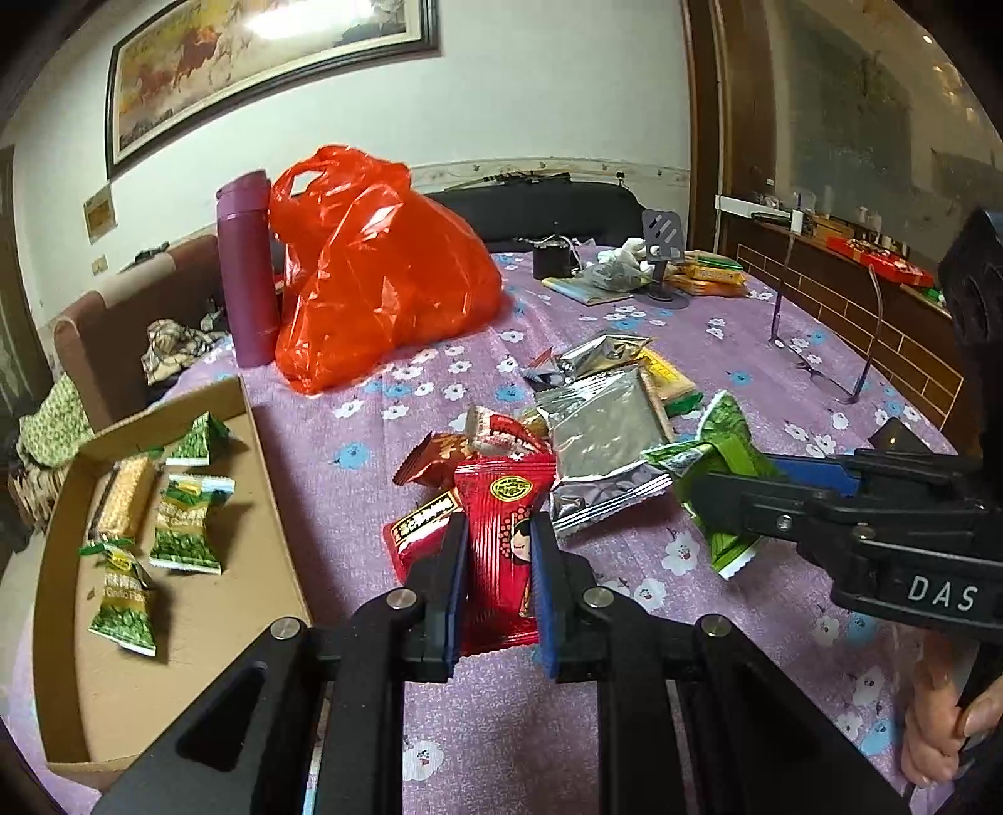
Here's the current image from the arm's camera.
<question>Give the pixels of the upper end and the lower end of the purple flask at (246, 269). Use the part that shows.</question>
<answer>(239, 173) and (264, 364)</answer>
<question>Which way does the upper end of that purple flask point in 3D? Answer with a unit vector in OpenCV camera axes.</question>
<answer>(-0.03, -0.90, -0.44)</answer>
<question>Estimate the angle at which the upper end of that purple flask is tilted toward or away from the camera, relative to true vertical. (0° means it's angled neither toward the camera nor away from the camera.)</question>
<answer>Away from the camera by 7°</answer>
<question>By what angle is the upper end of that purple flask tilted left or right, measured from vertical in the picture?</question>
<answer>Left by 8°</answer>
